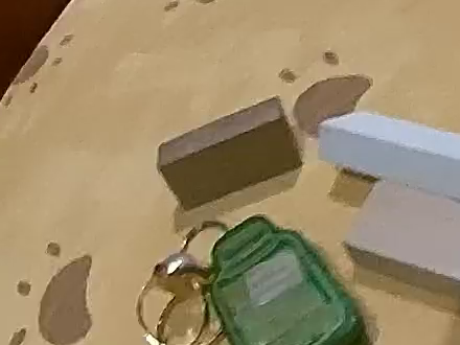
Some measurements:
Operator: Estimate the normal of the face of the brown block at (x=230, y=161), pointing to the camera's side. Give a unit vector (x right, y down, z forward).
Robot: [0.02, 0.62, -0.78]
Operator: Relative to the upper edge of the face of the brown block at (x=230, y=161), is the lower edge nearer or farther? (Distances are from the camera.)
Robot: Farther
